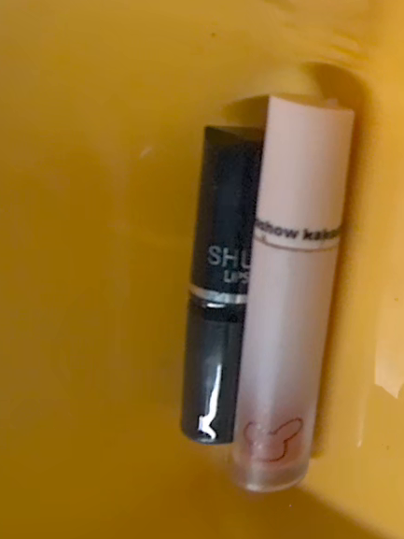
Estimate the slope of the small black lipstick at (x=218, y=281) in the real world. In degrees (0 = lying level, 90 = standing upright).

1 deg

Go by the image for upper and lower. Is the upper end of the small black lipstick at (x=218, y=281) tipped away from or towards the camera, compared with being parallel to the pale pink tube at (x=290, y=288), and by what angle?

4 deg away from the camera

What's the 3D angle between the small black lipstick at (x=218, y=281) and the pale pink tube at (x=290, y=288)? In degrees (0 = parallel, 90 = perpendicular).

4 deg

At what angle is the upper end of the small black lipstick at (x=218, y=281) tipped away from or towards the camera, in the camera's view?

18 deg towards the camera

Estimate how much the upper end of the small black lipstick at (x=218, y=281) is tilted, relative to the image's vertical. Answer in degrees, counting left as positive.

-5

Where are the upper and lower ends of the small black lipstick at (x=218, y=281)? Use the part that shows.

(x=231, y=125) and (x=205, y=445)

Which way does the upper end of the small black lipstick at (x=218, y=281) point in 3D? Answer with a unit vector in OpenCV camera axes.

x=0.06, y=-0.96, z=-0.28

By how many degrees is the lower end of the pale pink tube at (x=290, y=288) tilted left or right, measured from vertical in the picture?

7 deg left

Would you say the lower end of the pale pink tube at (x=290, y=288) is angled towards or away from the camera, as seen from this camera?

away from the camera

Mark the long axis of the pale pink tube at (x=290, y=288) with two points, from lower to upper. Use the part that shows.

(x=266, y=491) and (x=312, y=98)

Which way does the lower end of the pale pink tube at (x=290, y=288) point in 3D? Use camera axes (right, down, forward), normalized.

x=-0.06, y=0.94, z=0.35

